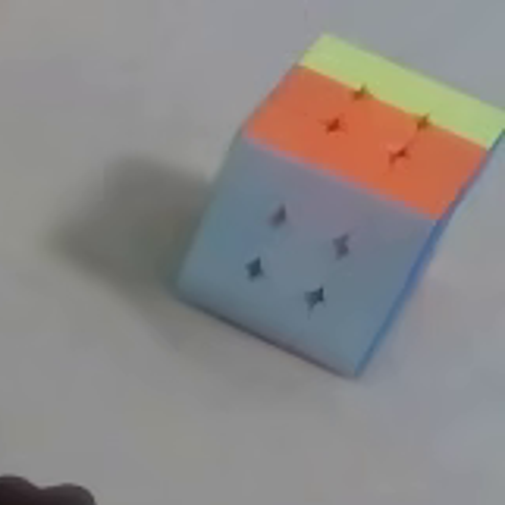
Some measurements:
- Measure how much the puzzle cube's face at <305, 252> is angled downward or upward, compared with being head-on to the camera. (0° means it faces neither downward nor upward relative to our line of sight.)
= Down by 30 degrees
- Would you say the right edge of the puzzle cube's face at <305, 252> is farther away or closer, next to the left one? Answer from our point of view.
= Closer
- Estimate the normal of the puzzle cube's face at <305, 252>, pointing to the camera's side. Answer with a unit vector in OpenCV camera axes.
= [-0.35, 0.48, -0.81]
